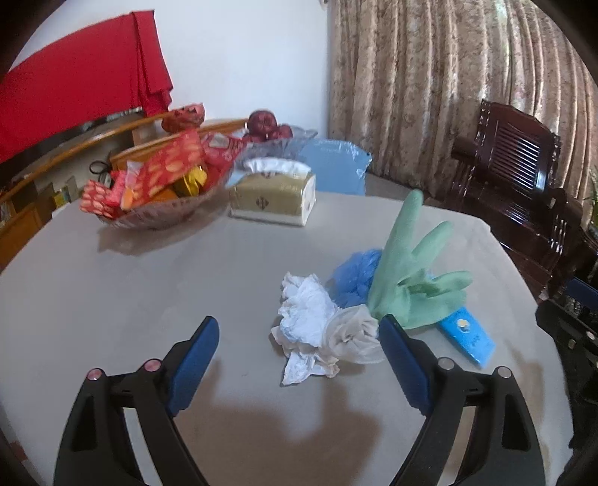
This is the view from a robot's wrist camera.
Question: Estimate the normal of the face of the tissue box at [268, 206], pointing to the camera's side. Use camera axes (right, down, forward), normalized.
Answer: [-0.26, 0.46, -0.85]

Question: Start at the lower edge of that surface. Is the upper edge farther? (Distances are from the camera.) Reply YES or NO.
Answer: NO

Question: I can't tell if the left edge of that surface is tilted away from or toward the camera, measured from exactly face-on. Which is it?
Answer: Away.

